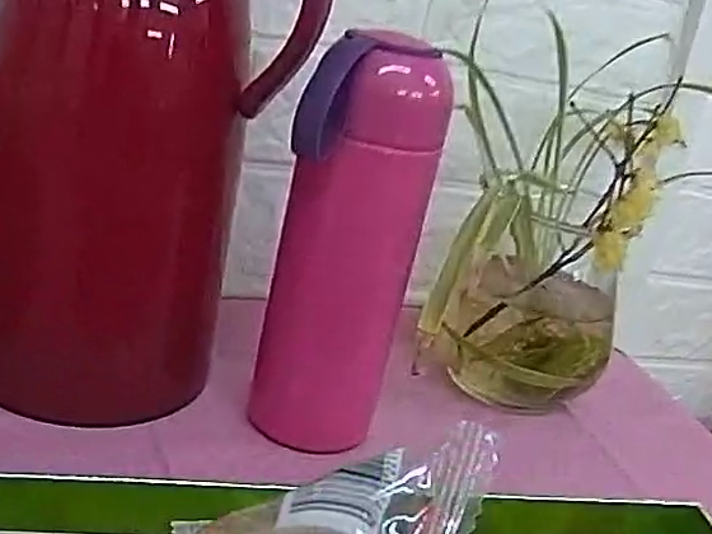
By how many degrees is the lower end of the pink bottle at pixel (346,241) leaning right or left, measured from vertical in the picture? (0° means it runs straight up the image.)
left by 10°
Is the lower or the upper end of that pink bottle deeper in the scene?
the lower end
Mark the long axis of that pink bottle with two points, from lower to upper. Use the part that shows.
(308,454) and (382,30)
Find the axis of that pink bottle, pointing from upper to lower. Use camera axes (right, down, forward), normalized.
x=-0.16, y=0.90, z=0.40
